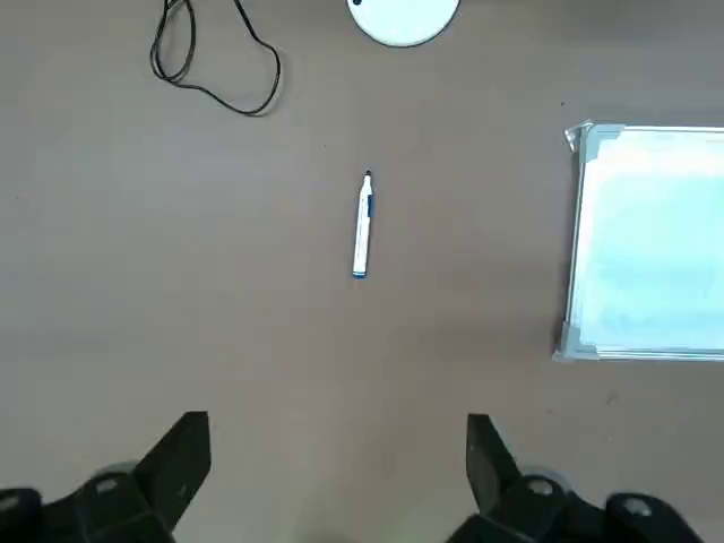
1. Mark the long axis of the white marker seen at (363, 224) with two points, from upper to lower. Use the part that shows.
(368, 170) and (359, 278)
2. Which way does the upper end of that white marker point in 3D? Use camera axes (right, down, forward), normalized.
[0.09, -0.99, -0.07]
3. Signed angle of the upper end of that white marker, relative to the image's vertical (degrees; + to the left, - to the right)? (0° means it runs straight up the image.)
-5
